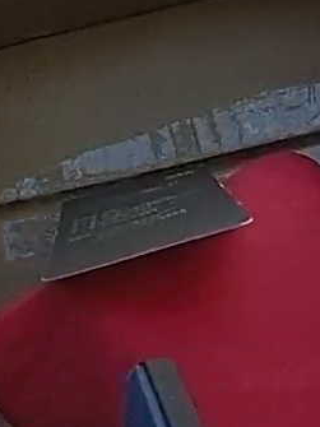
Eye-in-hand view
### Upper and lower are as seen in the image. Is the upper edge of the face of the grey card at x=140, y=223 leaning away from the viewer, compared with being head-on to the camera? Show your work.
Normal (right, down, forward): x=-0.29, y=-0.93, z=-0.22
Result: yep

